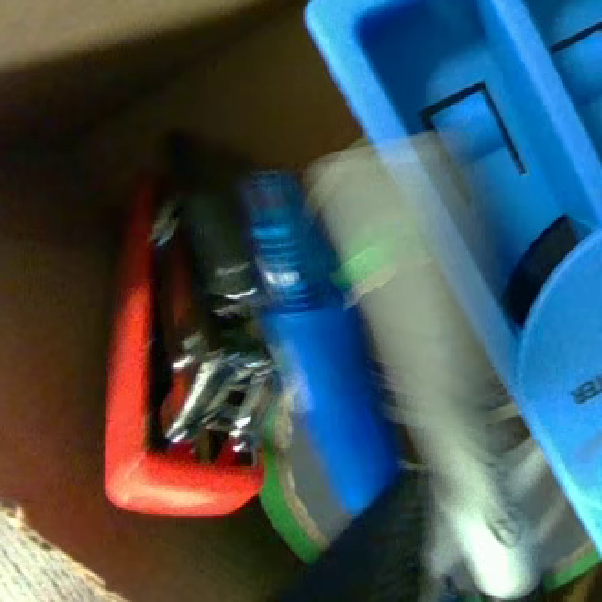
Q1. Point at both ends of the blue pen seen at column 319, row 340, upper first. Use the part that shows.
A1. column 263, row 172 and column 375, row 505

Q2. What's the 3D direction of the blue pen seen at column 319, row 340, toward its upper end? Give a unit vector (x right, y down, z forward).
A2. [-0.30, -0.94, -0.16]

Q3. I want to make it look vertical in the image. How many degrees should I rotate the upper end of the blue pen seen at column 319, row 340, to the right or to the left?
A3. turn it 19 degrees to the right

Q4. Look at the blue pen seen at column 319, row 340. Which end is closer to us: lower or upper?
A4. the upper end

